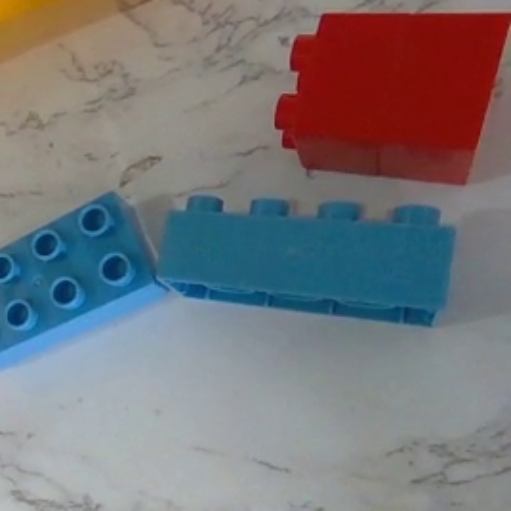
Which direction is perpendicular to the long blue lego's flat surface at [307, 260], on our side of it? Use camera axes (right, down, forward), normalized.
[-0.13, -0.20, -0.97]
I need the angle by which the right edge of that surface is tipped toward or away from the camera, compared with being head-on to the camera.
4° toward.
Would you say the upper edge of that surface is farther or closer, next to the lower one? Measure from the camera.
Farther.
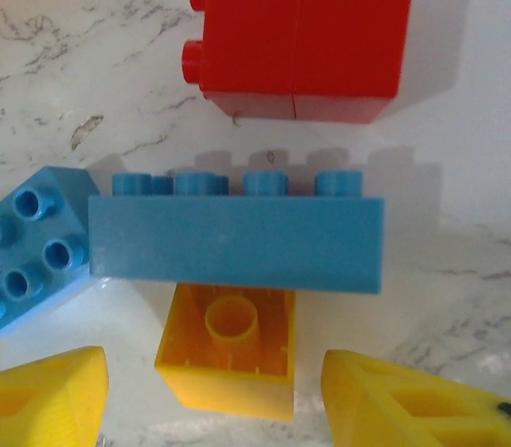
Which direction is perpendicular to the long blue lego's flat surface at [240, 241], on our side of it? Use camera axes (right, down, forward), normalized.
[-0.11, 0.09, -0.99]
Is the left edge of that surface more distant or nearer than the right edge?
More distant.
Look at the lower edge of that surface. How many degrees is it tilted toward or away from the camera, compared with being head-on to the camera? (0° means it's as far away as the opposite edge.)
8° away.
